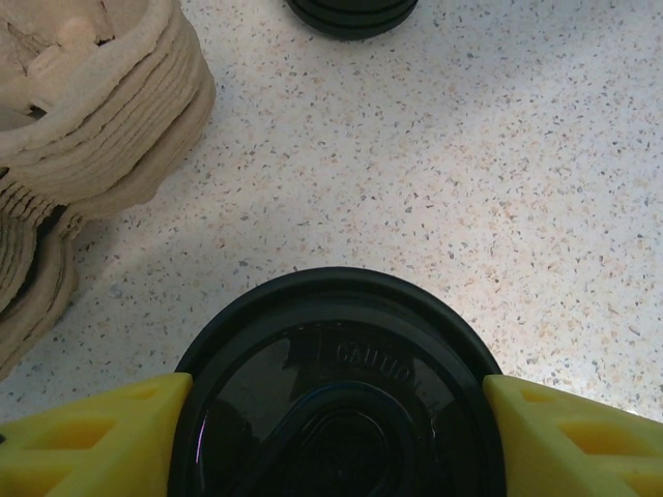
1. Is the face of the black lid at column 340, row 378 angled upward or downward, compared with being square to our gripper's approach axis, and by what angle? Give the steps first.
Normal (right, down, forward): (-0.02, -0.19, -0.98)
Fingers: (0.02, -0.46, 0.89)
Result: Up by 38 deg.
